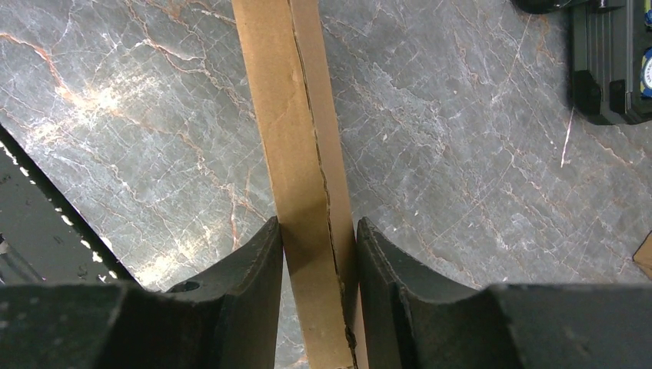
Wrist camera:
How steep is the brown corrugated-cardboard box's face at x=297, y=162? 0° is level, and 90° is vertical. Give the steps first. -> Normal (right, down, forward): x=-0.37, y=0.24, z=-0.90
Up: x=0.22, y=0.15, z=-0.96
Result: 35 deg
